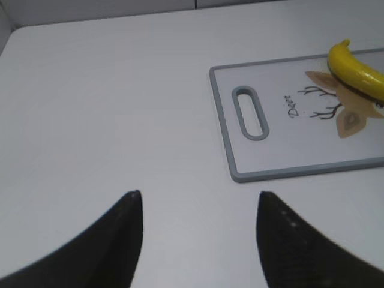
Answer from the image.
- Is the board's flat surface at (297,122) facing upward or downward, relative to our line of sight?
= upward
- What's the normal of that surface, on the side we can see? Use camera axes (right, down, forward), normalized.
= (-0.05, -0.59, -0.80)
